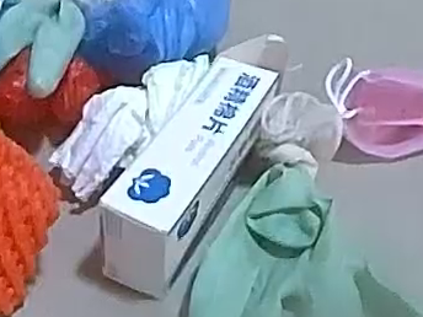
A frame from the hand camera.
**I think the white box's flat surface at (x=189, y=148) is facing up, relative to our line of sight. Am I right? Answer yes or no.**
Yes

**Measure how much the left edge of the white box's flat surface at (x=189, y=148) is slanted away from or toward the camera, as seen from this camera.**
0 degrees

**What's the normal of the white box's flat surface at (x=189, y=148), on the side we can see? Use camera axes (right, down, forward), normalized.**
[0.02, -0.65, -0.76]

